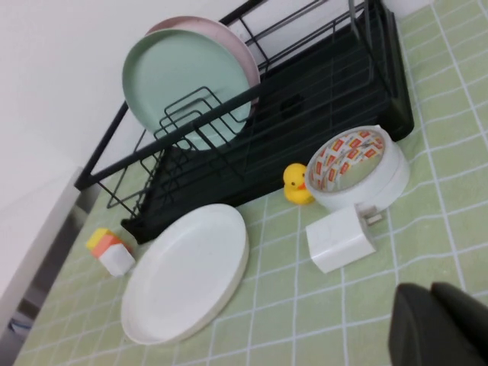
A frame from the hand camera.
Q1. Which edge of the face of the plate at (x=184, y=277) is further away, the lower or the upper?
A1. upper

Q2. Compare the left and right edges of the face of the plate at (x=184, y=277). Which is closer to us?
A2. right

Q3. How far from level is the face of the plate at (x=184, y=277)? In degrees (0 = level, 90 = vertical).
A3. 1 degree

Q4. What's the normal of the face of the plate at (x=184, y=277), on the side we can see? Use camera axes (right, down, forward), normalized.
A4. x=-0.58, y=-0.61, z=-0.54

